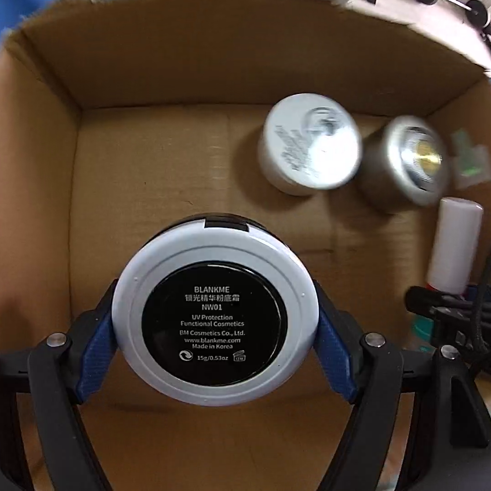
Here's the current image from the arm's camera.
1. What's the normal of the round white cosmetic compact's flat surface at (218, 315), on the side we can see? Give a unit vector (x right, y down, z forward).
(0.11, 0.13, -0.99)
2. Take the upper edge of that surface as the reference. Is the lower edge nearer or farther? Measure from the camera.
Farther.
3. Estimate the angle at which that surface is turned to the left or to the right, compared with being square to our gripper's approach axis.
Left by 1 deg.
